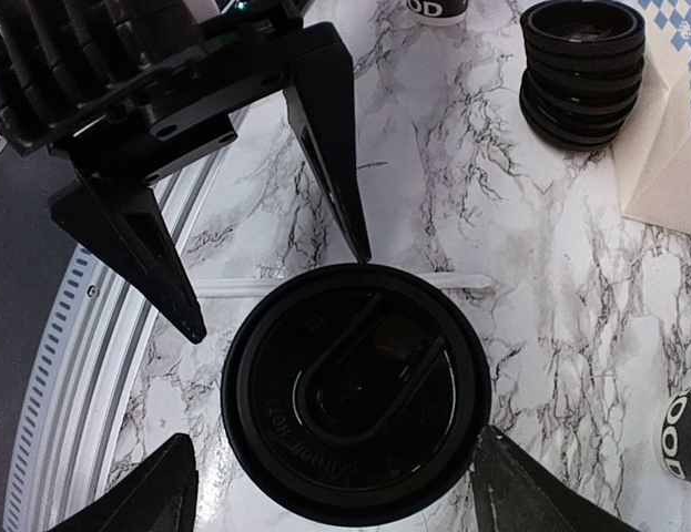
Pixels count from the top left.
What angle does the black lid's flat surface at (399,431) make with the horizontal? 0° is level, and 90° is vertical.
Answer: 6°
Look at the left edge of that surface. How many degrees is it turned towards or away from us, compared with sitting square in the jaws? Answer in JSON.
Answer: {"direction": "away", "degrees": 5}
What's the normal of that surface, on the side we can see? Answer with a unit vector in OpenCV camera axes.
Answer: [-0.06, -0.42, -0.91]
